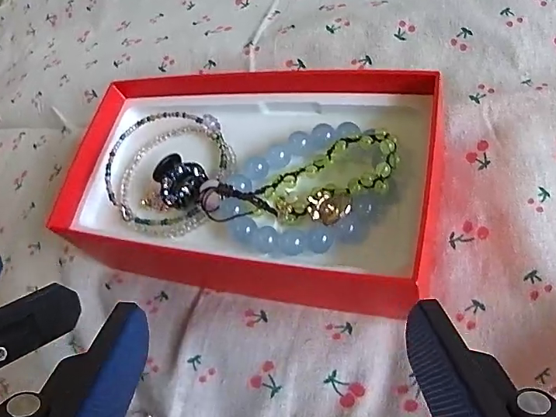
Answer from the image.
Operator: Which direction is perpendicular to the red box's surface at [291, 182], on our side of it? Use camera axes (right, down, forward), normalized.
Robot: (-0.36, -0.38, -0.85)
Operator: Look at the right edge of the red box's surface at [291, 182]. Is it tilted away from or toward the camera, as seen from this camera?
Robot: toward the camera
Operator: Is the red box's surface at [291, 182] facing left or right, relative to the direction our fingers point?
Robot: left
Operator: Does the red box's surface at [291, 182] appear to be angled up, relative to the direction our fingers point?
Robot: yes
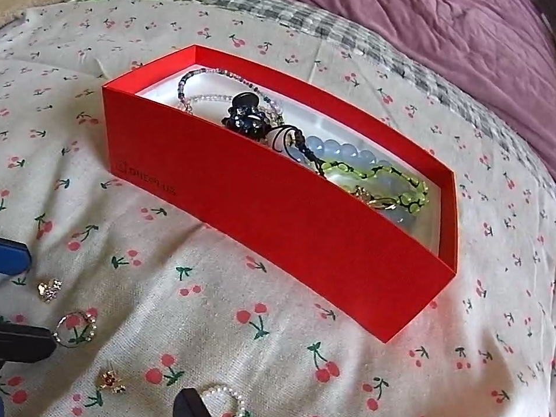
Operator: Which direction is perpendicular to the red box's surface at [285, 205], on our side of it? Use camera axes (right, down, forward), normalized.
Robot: (-0.38, 0.49, -0.78)
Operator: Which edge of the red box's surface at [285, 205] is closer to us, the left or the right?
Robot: the right edge
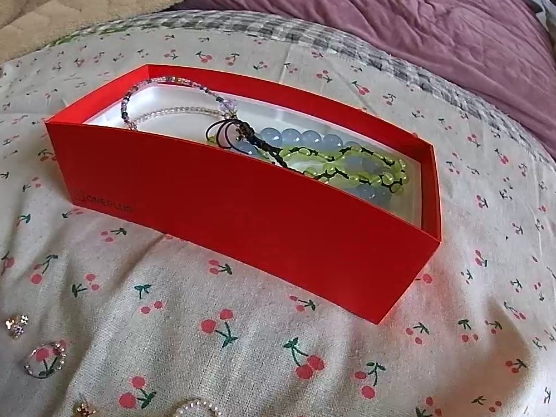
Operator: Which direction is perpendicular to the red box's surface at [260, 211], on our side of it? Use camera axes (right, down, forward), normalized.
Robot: (-0.32, 0.53, -0.79)
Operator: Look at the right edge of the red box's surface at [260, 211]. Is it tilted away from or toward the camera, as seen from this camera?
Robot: toward the camera
